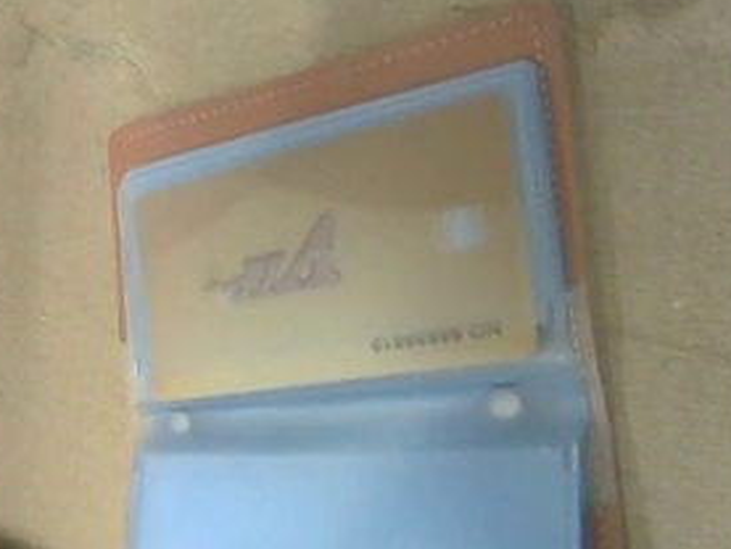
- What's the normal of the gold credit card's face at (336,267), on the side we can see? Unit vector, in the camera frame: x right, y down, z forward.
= x=-0.43, y=-0.11, z=-0.89
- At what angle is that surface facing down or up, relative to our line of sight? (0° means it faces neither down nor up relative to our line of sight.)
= 7° up
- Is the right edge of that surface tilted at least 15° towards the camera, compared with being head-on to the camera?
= Yes
